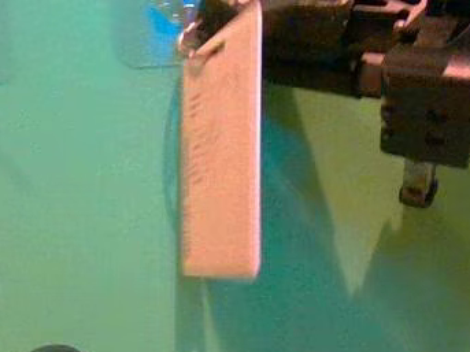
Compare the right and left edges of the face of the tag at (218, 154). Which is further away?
The left edge.
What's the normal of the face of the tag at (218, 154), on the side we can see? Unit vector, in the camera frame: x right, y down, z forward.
(-0.86, -0.05, -0.51)
